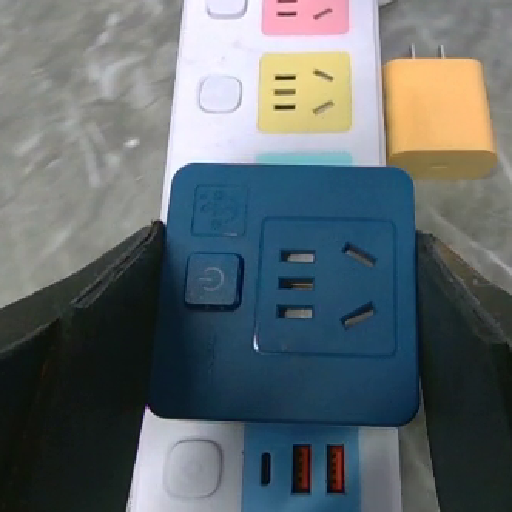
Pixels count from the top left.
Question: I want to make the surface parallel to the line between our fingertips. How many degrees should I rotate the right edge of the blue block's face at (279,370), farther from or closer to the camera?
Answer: Turn it 2 deg farther from the camera

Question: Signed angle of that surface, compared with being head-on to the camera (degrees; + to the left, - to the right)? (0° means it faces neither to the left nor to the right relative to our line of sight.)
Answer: 5

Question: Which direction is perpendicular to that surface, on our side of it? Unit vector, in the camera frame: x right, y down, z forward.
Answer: (-0.13, -0.23, -0.96)

